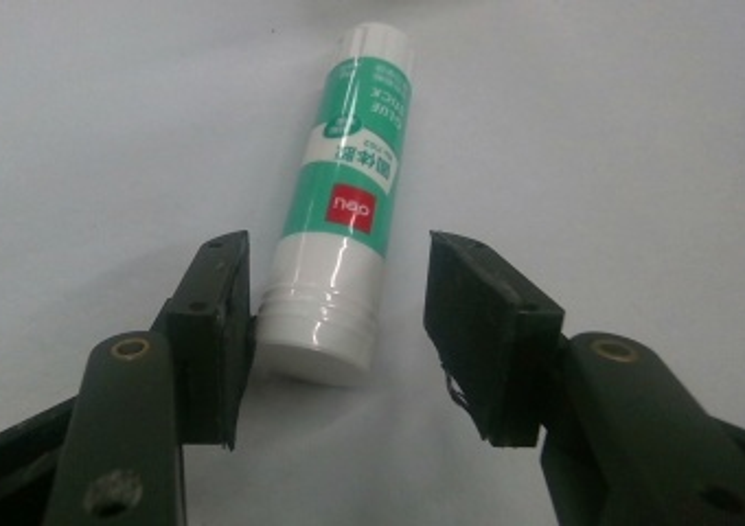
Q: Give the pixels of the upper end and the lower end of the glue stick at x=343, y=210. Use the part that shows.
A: x=380, y=24 and x=309, y=381
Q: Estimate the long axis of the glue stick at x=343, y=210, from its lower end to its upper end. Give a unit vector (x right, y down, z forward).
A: [0.14, -0.89, 0.43]
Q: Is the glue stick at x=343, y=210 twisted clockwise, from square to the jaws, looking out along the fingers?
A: yes
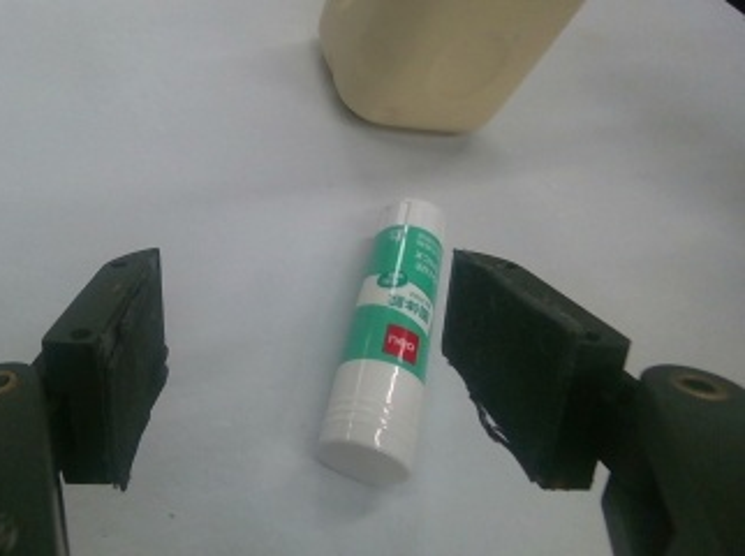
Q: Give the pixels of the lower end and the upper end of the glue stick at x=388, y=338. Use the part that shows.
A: x=358, y=480 and x=417, y=200
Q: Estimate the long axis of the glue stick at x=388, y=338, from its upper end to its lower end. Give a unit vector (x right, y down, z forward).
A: [-0.19, 0.77, -0.61]
